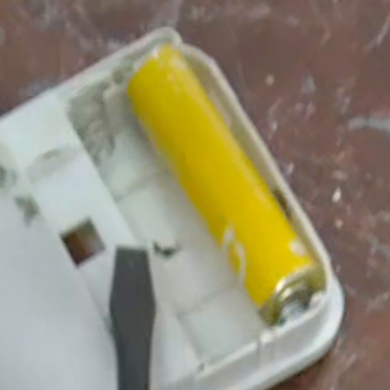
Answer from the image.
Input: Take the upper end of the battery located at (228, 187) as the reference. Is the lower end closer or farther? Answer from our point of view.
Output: closer
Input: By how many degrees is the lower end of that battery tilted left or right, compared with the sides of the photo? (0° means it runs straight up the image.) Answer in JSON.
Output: {"direction": "right", "degrees": 33}
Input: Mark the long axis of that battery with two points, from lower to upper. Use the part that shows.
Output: (303, 305) and (145, 58)
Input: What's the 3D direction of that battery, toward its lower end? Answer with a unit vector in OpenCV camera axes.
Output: (0.51, 0.65, -0.56)
